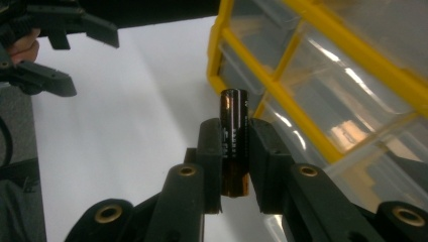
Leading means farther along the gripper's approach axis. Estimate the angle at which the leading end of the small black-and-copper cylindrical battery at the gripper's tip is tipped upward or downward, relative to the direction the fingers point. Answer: 69° upward.
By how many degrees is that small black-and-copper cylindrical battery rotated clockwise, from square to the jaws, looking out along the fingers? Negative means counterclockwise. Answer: 0
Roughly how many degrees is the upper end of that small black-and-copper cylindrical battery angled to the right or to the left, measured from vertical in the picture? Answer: 0°.
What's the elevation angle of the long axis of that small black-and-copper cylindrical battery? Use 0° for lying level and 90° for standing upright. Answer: 32°.
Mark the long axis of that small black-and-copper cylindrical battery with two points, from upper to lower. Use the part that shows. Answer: (235, 89) and (236, 197)
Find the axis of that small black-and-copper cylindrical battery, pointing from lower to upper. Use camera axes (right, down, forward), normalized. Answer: (0.00, -1.00, 0.06)
